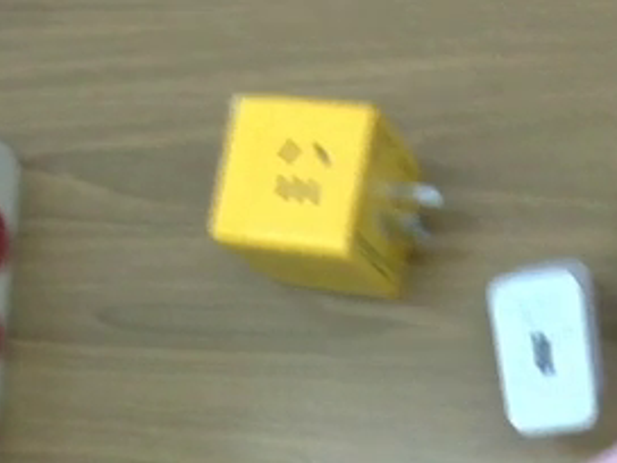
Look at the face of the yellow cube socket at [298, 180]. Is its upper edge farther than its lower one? yes
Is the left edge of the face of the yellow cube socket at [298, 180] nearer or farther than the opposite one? farther
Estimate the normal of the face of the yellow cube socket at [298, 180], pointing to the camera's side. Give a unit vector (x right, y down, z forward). (-0.39, -0.37, -0.84)
